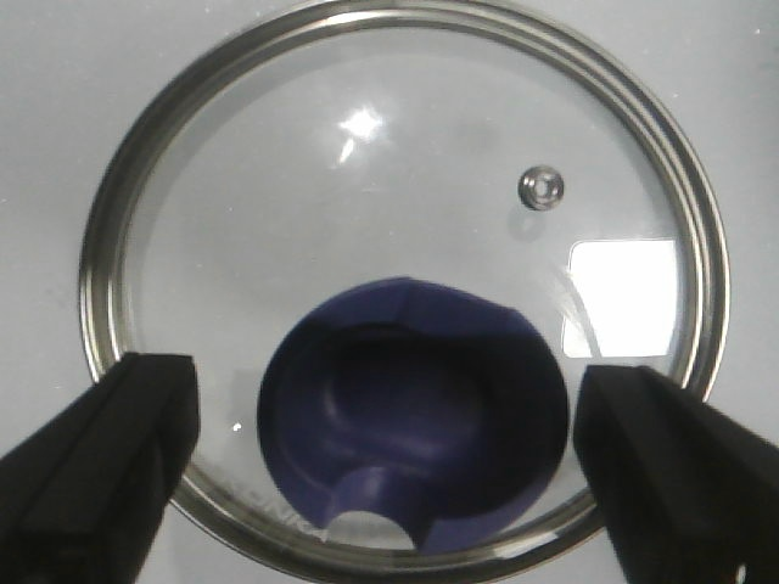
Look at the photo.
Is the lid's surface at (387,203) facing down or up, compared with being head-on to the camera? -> down
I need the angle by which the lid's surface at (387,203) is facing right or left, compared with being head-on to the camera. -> 0°
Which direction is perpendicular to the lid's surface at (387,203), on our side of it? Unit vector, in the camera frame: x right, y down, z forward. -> (0.01, 0.31, -0.95)
